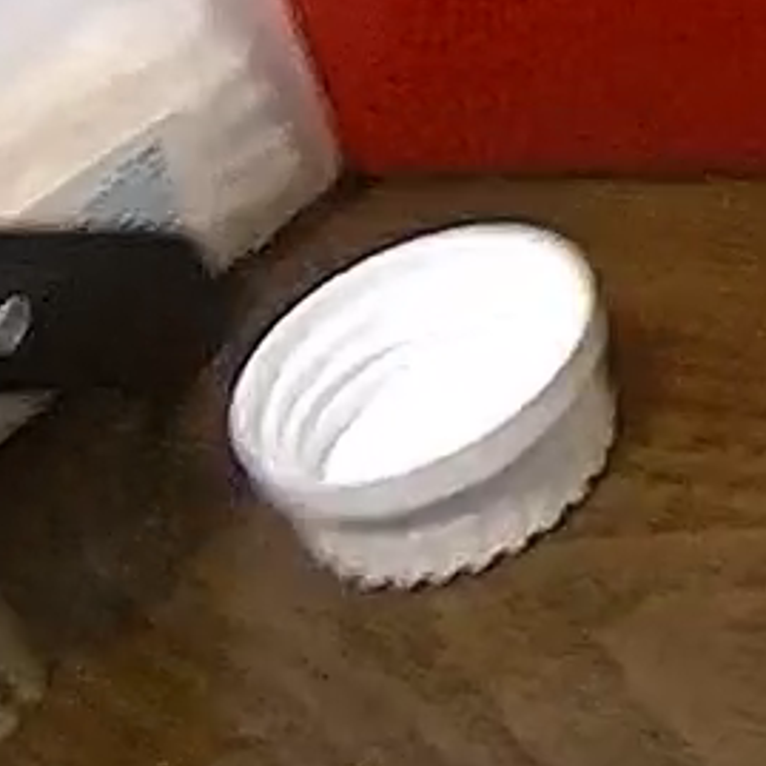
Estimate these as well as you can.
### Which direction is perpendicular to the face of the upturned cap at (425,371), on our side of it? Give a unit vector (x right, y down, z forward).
[-0.39, -0.73, -0.57]

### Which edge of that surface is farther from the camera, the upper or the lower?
the upper edge

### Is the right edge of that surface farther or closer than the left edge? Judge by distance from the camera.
closer

